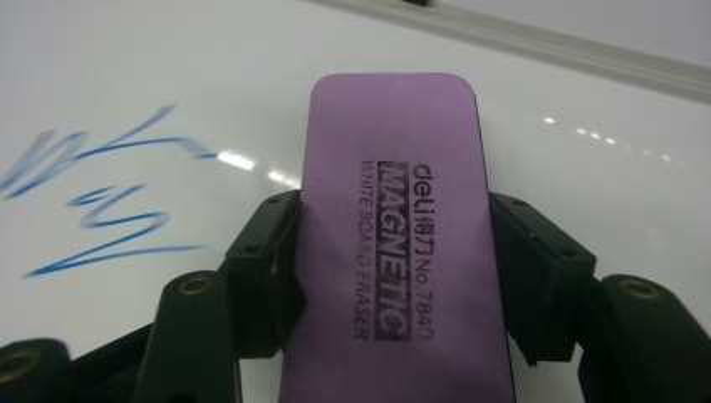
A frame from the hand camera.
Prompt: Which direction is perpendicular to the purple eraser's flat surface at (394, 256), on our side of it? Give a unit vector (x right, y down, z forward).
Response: (-0.05, -0.35, -0.94)

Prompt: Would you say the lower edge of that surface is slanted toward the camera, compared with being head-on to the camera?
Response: yes

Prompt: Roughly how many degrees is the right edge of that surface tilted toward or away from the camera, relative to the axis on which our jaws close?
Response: toward the camera by 3°

